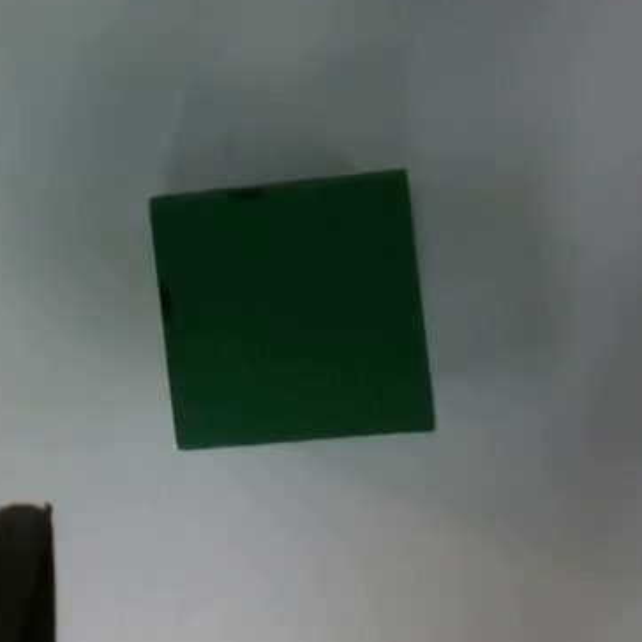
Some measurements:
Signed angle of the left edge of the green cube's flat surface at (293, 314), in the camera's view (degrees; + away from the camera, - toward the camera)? -5
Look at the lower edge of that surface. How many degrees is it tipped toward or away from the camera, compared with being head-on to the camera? away from the camera by 3°
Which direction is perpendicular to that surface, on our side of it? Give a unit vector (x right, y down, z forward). [0.11, 0.05, -0.99]
